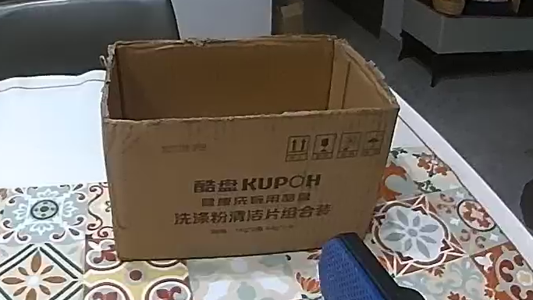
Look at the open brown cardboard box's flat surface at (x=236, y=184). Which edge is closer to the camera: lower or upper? Upper.
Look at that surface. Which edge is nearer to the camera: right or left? Left.
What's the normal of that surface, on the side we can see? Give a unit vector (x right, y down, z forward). (0.19, 0.59, -0.78)
